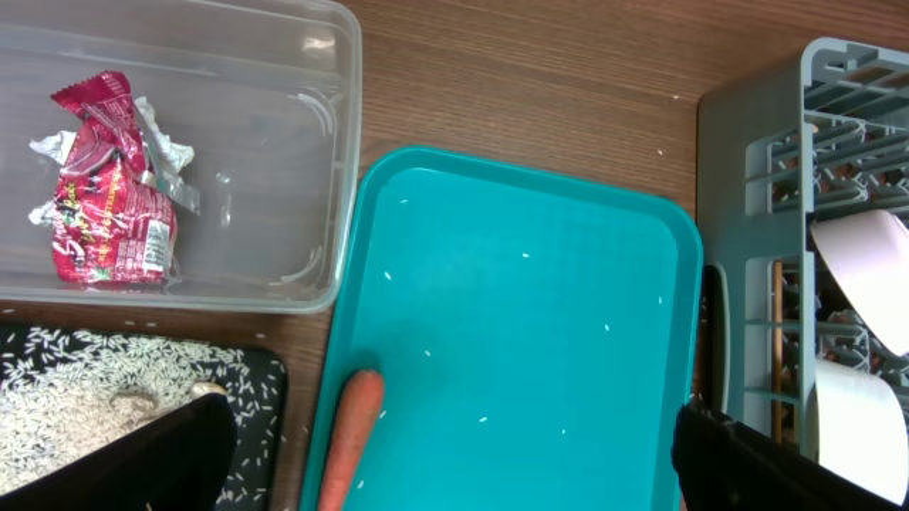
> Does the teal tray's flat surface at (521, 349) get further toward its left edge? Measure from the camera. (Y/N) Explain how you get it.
Normal (right, down, forward): [0.19, -0.09, -0.98]
Result: N
